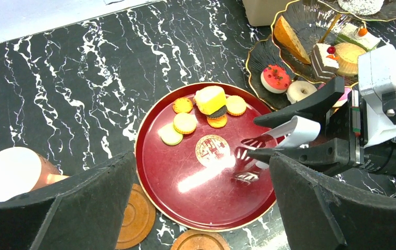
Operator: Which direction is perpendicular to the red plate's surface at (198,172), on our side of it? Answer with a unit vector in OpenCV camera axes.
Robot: [0.05, -0.40, -0.91]
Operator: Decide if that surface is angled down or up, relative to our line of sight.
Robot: Up.
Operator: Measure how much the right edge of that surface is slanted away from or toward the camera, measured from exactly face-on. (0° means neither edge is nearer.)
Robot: 3 deg away.
